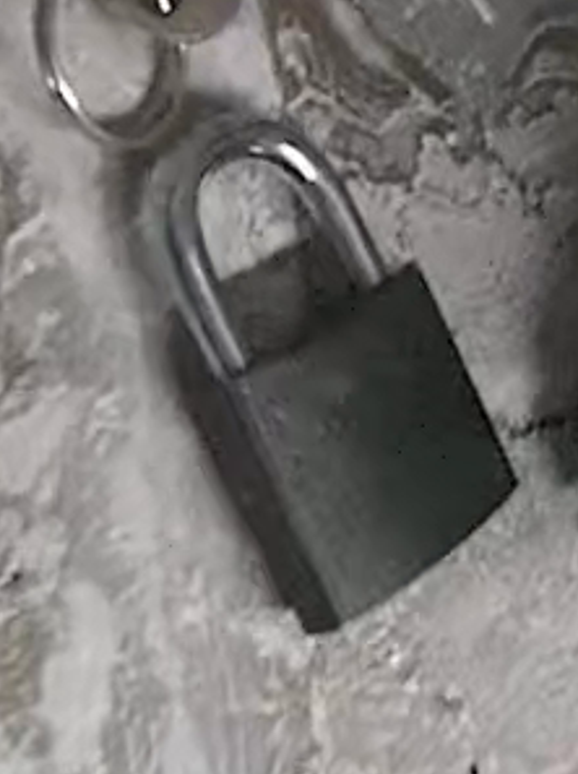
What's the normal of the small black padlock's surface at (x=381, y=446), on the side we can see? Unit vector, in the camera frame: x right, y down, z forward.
[0.45, -0.12, -0.89]
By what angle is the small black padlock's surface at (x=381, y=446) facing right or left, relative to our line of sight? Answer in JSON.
{"direction": "right", "degrees": 30}
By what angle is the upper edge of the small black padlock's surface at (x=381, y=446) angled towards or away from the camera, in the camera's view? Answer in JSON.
{"direction": "away", "degrees": 6}
